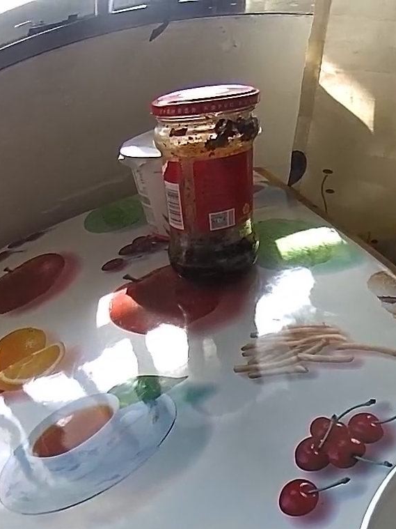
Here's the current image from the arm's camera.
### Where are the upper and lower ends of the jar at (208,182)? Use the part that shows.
(209,86) and (212,280)

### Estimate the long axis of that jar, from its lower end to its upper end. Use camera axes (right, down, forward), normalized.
(-0.10, -0.86, -0.50)

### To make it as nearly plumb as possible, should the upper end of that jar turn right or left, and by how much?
turn it left by 2°

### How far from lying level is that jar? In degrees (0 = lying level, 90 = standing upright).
87°

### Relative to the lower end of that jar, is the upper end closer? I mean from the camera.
yes

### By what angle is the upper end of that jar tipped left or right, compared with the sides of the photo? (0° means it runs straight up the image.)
left by 1°

